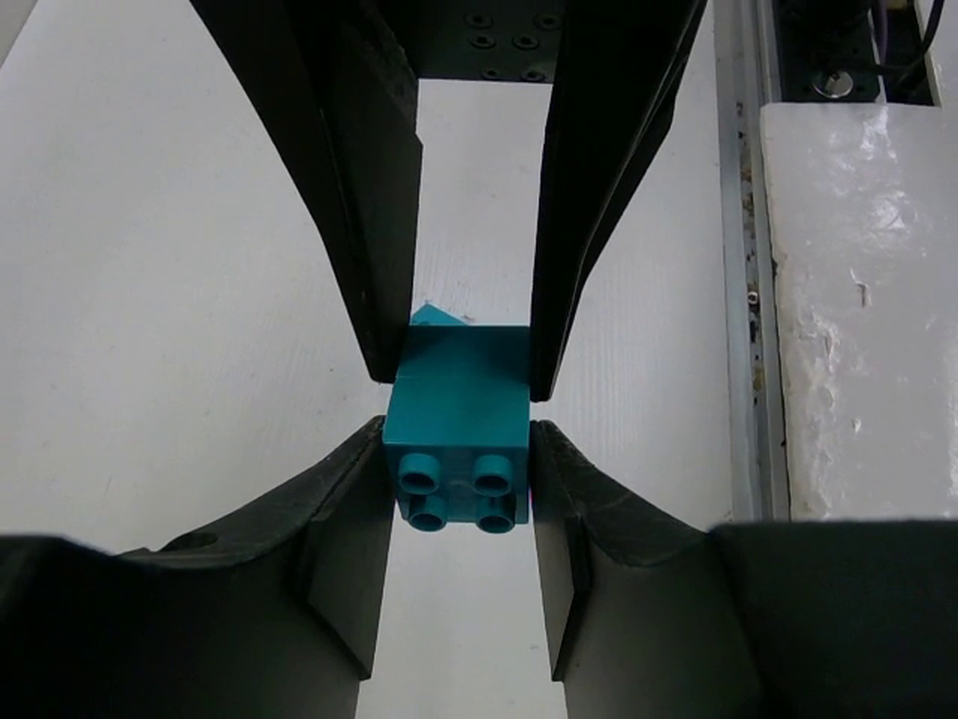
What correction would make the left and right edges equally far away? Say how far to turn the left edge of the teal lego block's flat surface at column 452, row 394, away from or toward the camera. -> turn it toward the camera by 8°
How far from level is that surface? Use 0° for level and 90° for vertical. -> 21°
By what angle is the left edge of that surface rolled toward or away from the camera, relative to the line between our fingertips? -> away by 3°
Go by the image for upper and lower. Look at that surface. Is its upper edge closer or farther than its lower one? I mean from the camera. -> farther
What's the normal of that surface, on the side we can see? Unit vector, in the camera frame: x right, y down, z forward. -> (-0.07, -0.68, -0.73)
